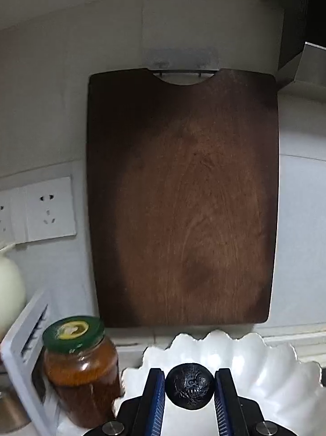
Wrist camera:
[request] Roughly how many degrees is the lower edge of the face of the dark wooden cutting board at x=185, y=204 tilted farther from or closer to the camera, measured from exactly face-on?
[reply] farther from the camera by 3°
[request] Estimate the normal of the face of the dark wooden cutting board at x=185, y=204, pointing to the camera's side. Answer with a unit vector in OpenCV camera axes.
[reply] [-0.03, 0.10, -0.99]
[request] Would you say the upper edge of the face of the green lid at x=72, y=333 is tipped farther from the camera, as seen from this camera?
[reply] yes
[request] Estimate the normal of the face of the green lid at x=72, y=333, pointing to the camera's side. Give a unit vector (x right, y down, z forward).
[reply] [-0.04, -0.99, -0.13]
